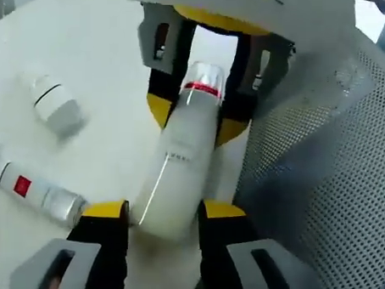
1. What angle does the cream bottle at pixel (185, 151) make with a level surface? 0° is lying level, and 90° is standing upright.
4°.
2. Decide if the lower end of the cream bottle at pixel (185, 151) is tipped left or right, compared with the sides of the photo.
Left.
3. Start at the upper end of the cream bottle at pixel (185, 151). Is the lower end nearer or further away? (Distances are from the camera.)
Nearer.
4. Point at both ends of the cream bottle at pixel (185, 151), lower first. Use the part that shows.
(159, 237) and (207, 63)
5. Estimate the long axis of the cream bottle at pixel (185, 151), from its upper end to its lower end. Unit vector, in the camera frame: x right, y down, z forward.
[-0.22, 0.86, -0.47]
